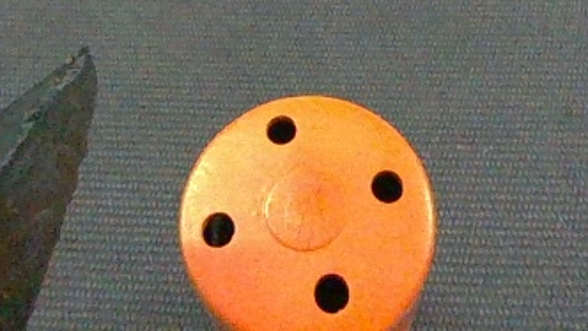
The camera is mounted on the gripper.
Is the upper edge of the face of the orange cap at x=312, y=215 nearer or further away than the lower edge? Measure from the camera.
further away
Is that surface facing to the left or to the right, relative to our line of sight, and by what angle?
1 degree left
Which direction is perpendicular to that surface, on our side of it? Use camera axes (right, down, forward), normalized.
[-0.03, -0.41, -0.91]
